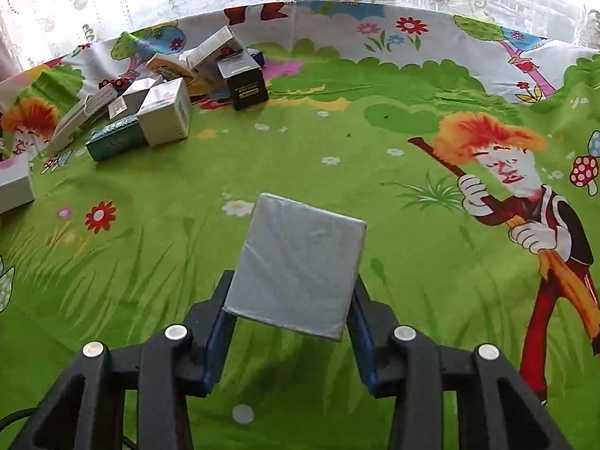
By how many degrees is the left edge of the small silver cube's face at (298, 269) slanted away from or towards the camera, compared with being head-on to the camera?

away by 2°

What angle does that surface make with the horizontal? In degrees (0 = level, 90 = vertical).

15°

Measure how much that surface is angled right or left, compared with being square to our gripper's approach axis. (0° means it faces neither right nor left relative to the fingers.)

left by 4°

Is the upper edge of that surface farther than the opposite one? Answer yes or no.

yes

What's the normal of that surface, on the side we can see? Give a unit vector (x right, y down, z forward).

(-0.03, -0.39, -0.92)

